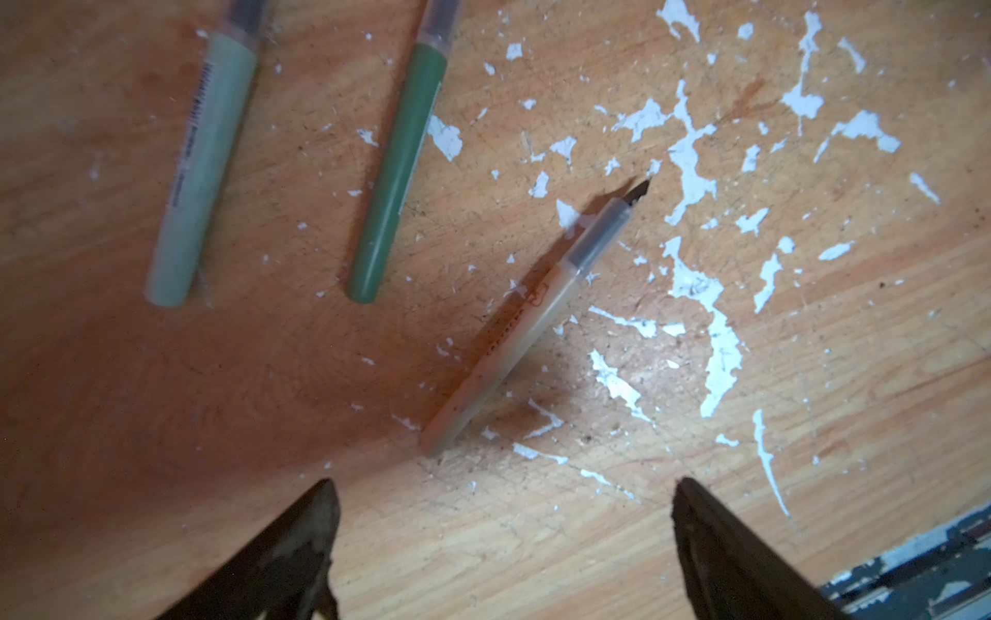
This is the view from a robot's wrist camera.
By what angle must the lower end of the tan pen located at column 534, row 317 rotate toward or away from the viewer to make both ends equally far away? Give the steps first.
Ends: lower column 424, row 452; upper column 646, row 178
Axis, upper to lower (right, down, forward): (-0.65, 0.76, 0.06)
Result: 0 deg

